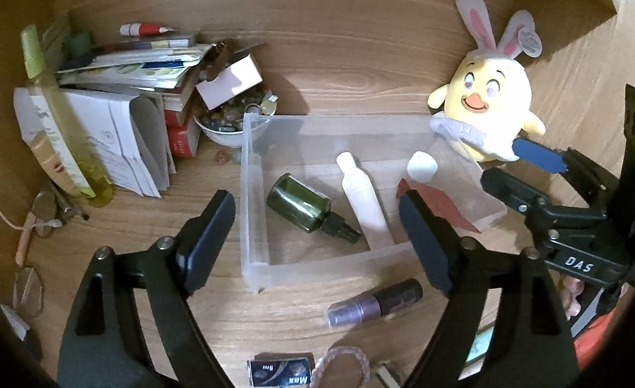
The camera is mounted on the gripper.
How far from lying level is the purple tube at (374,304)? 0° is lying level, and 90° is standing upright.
11 degrees.
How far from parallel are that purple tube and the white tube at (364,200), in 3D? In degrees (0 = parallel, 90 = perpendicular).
89 degrees.
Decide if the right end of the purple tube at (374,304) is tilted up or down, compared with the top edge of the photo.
Up.
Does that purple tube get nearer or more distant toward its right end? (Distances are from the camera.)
More distant.
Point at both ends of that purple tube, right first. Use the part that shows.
(421,285) and (326,318)
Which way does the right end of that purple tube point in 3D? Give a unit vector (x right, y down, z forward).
[0.97, -0.23, 0.09]
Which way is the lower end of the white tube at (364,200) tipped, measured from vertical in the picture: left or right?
Right.
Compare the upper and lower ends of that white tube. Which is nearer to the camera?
The lower end.
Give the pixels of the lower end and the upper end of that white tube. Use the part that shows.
(382,248) and (344,151)
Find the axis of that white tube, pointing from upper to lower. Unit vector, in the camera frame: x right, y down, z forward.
[0.24, 0.85, -0.46]
